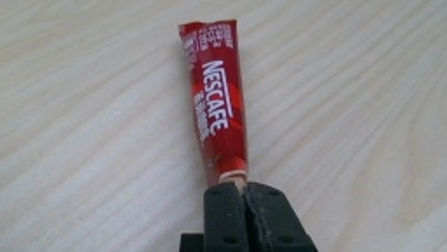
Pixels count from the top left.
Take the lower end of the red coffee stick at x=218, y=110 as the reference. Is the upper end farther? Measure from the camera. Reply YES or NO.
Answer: YES
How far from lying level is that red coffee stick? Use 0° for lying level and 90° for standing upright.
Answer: 8 degrees.
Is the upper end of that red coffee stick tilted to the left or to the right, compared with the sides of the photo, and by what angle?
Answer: To the left by 6 degrees.
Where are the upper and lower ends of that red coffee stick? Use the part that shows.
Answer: x=208, y=21 and x=226, y=191
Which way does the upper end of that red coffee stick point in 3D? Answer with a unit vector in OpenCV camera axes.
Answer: x=-0.10, y=-0.86, z=0.51
